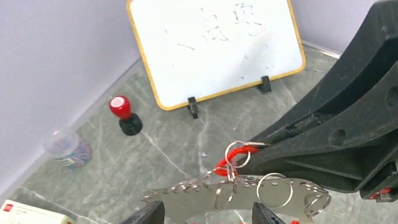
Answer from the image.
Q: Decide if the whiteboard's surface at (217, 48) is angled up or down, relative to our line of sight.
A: up
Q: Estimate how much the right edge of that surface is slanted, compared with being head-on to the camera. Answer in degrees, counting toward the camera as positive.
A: -6
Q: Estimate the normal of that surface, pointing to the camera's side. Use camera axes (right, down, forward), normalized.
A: (0.04, -0.12, -0.99)
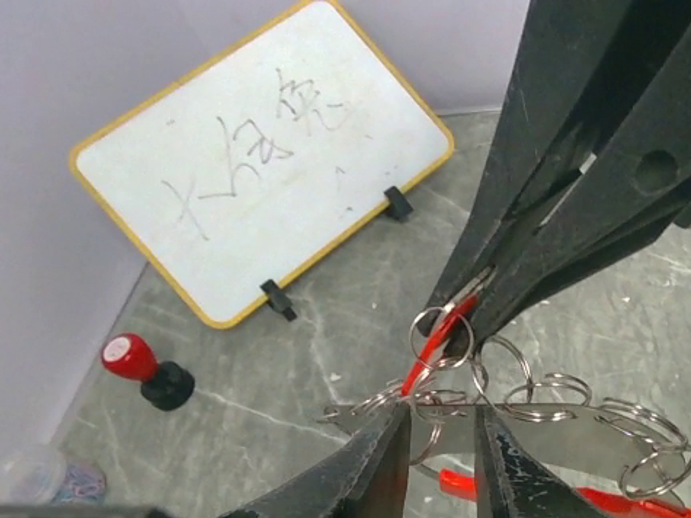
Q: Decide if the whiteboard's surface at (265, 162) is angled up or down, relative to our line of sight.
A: up
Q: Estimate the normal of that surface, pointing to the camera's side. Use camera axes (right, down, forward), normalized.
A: (-0.01, -0.28, -0.96)
